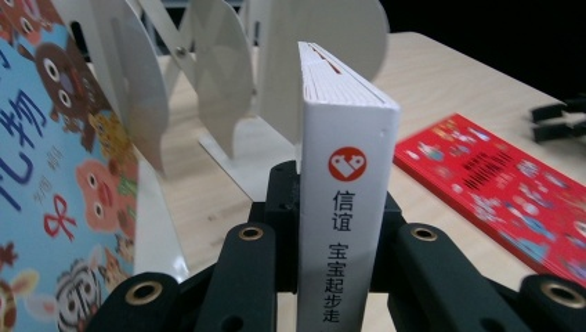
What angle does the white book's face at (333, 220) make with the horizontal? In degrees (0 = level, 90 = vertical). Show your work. Normal (right, down, forward): x=-0.02, y=0.46, z=-0.89
Up: x=0.13, y=-0.74, z=-0.66
Result: 77 degrees.
